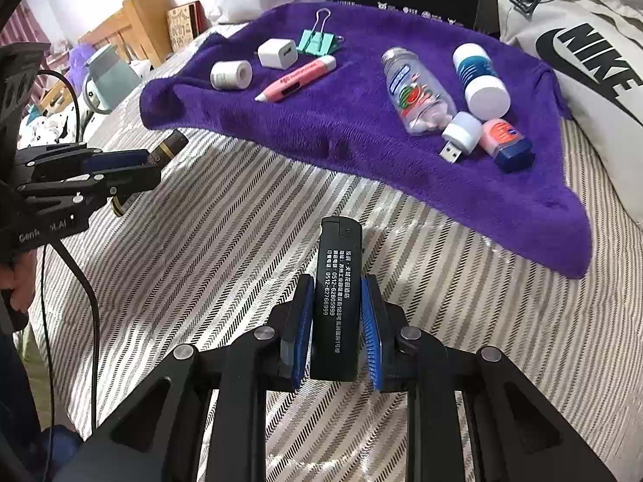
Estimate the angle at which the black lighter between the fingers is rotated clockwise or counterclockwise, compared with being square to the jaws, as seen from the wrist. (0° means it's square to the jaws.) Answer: clockwise by 2°
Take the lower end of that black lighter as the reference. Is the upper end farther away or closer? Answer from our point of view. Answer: farther away
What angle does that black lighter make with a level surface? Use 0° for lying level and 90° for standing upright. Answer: 1°
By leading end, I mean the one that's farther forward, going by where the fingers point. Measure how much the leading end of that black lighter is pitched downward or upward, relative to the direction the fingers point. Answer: upward by 46°
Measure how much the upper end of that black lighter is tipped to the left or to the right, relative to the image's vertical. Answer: to the right by 2°
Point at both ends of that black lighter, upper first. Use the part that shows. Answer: column 340, row 216 and column 335, row 381
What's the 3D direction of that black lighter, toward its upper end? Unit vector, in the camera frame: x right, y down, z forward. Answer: x=0.05, y=-0.92, z=0.39
